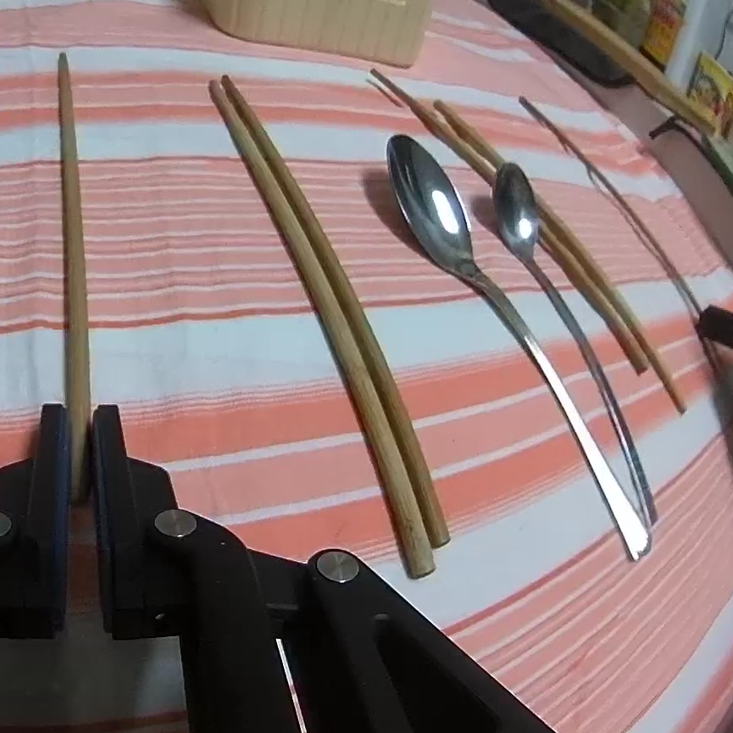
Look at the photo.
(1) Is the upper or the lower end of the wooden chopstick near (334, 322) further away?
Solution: the upper end
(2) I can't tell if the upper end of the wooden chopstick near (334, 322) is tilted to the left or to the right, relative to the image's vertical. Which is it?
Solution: to the left
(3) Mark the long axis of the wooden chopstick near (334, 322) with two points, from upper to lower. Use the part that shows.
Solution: (207, 83) and (421, 576)
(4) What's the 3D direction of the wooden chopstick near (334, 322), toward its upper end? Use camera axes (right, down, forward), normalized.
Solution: (-0.38, -0.84, 0.38)
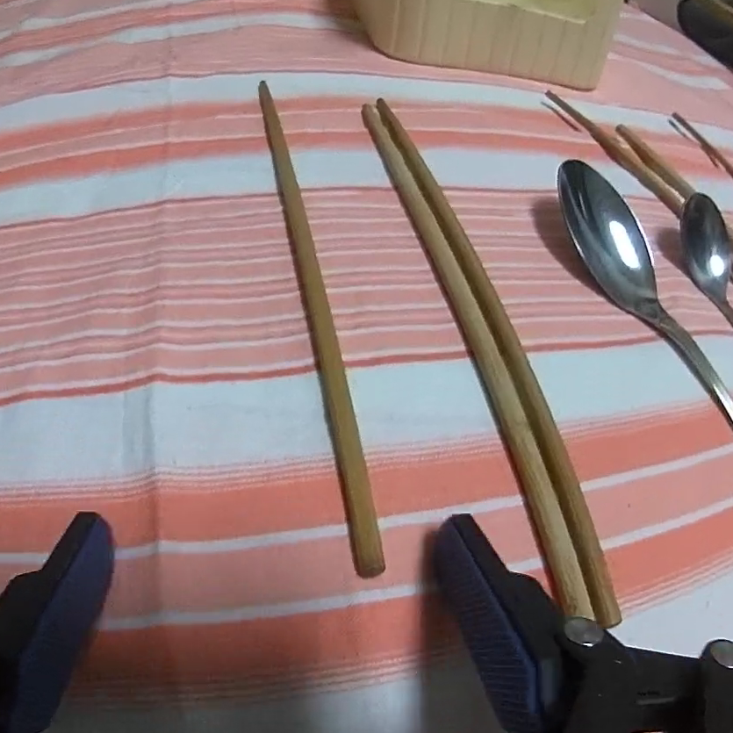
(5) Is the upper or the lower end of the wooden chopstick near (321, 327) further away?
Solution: the upper end
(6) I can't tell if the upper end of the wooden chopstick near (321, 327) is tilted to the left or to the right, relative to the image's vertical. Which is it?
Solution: to the left
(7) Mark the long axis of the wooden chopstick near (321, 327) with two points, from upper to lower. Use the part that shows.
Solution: (262, 81) and (372, 577)
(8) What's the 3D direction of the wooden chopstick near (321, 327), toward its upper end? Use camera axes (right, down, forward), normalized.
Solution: (-0.21, -0.81, 0.55)
